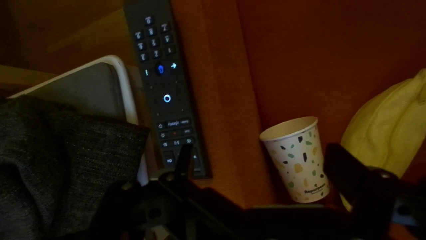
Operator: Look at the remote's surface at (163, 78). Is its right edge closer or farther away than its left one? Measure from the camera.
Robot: closer
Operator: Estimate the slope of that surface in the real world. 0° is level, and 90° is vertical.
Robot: 11 deg
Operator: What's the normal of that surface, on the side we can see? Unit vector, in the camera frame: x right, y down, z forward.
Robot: x=-0.22, y=0.20, z=-0.95
